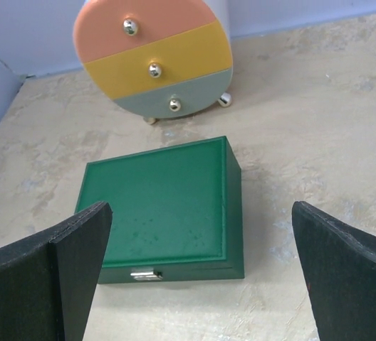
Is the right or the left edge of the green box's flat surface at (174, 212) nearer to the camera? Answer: right
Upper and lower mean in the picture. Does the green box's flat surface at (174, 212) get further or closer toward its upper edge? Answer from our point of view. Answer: further
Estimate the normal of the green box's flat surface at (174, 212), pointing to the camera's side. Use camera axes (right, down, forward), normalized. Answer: [-0.37, -0.50, -0.78]
